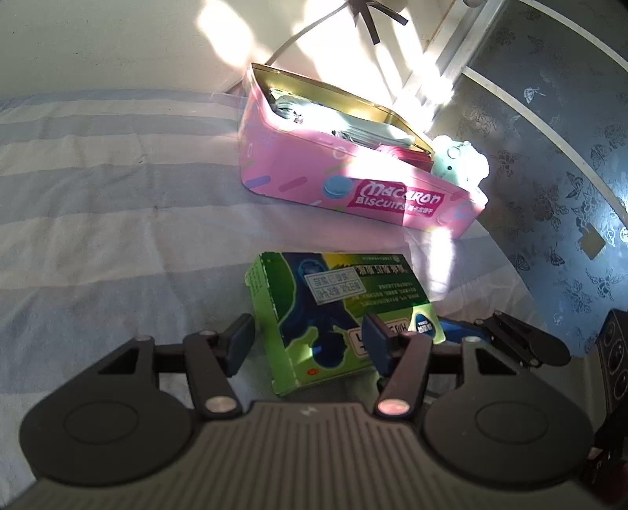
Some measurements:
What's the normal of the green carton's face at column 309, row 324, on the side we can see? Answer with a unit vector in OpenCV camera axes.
x=0.46, y=-0.53, z=-0.71
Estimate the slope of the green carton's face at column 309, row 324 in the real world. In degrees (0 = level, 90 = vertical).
10 degrees
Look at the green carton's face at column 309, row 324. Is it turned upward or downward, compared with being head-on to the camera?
upward
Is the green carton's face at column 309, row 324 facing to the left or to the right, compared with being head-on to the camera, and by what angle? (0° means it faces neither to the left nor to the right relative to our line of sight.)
to the right by 29 degrees
